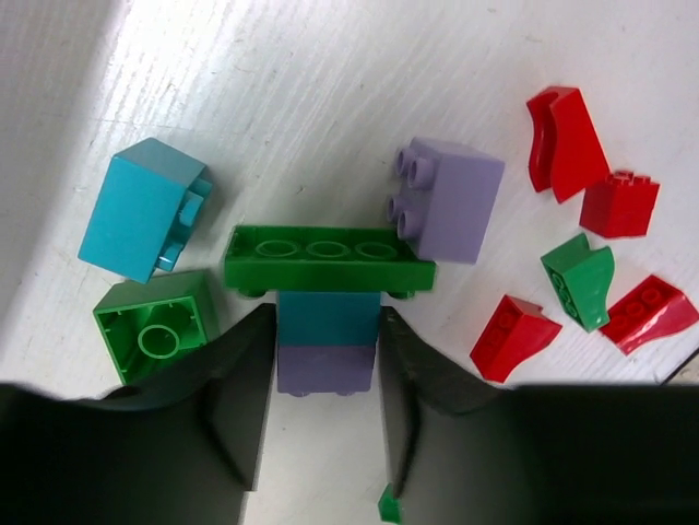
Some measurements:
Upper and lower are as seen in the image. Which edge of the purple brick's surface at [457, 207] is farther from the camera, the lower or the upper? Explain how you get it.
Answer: Normal (right, down, forward): (0.11, 0.39, -0.91)
Result: the lower edge
